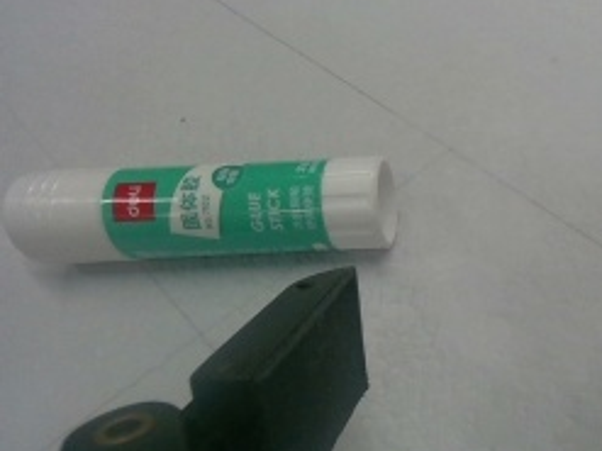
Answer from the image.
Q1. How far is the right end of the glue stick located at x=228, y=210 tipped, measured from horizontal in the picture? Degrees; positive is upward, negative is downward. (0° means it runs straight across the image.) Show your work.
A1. Ends: right x=395, y=201; left x=3, y=222
Result: 3

